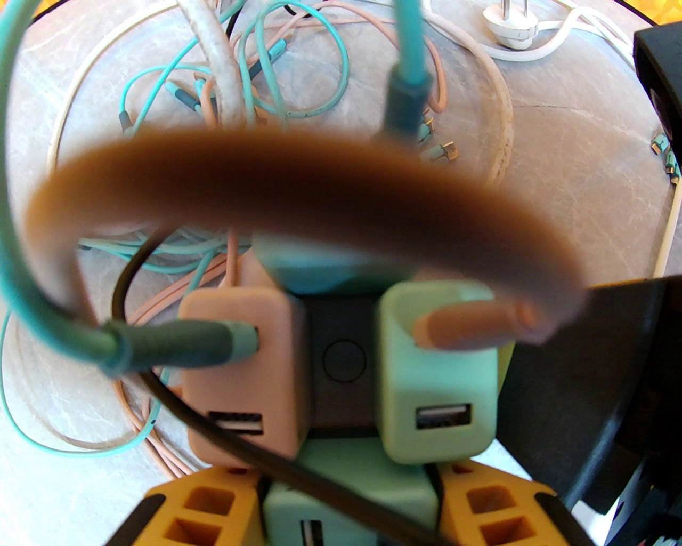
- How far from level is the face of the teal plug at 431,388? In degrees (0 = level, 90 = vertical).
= 1°
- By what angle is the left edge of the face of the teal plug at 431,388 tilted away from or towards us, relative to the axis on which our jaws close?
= away by 4°
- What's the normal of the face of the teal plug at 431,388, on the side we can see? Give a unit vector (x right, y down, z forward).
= [-0.01, -0.14, -0.99]
